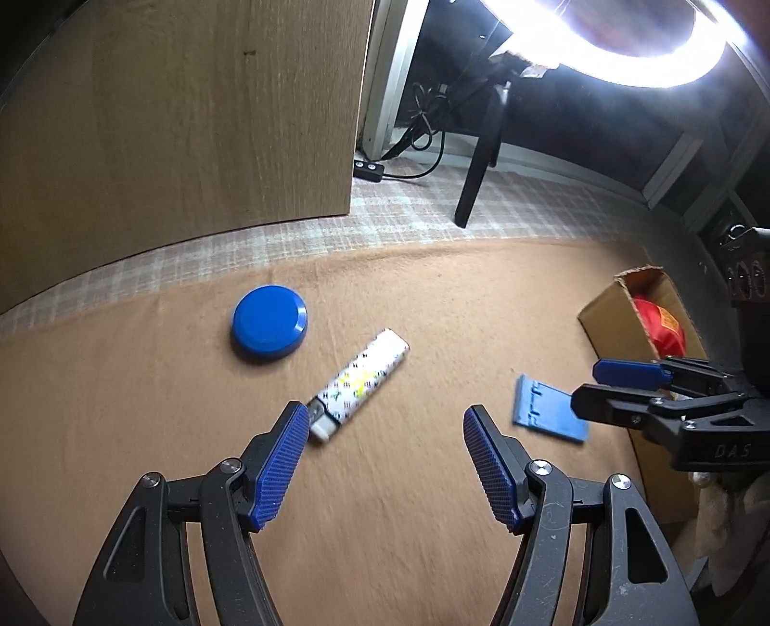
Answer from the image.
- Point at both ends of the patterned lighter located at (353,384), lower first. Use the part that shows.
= (309,433) and (398,335)
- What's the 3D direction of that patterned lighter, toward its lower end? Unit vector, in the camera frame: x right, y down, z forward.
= [-0.60, 0.61, -0.52]
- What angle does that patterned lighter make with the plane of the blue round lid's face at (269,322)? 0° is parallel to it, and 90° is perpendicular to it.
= 0 degrees.
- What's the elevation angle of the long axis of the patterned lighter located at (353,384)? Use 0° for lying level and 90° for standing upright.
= 0 degrees.
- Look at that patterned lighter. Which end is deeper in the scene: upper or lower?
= Upper.
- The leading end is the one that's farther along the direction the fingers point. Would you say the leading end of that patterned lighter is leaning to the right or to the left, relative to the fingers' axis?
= Right.
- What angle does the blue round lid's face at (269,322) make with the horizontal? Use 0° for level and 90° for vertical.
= 2 degrees.
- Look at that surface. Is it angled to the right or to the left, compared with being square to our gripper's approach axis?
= Right.
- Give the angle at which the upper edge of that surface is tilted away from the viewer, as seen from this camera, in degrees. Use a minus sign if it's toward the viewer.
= 29
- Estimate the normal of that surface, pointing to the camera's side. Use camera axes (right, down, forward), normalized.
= [0.22, -0.50, -0.84]
